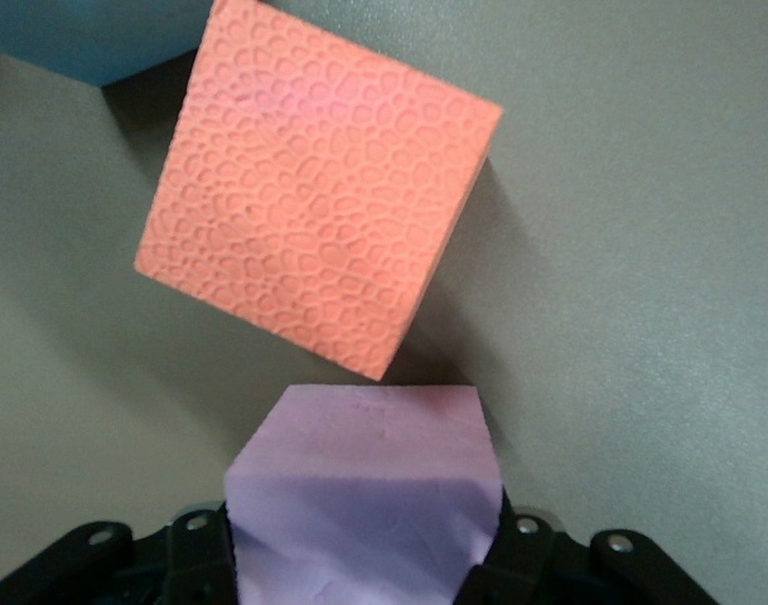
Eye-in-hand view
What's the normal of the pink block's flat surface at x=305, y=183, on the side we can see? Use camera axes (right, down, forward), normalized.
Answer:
x=-0.14, y=0.18, z=-0.97
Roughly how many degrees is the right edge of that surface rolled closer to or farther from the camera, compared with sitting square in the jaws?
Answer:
closer to the camera by 6°
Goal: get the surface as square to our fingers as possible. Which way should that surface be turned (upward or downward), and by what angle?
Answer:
turn it upward by 6°
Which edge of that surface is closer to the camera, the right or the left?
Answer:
the right edge
